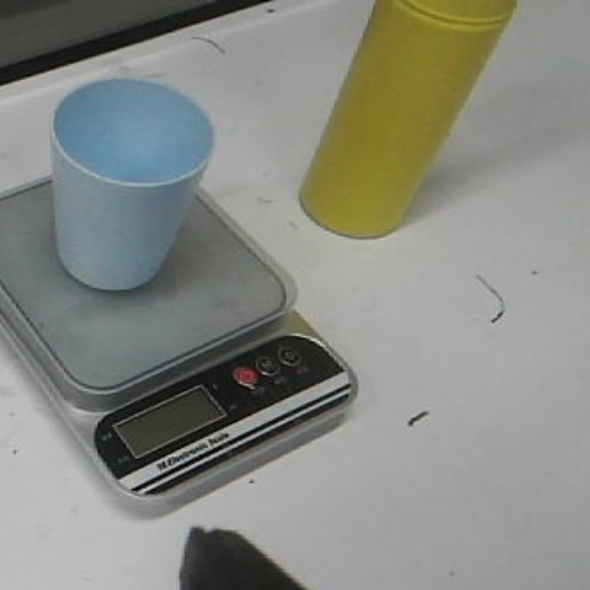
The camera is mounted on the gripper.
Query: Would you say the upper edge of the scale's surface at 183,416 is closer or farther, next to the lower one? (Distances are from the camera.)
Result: Farther.
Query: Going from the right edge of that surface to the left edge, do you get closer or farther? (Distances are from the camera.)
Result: Closer.
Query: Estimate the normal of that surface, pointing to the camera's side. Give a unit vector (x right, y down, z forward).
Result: x=0.35, y=-0.59, z=-0.72
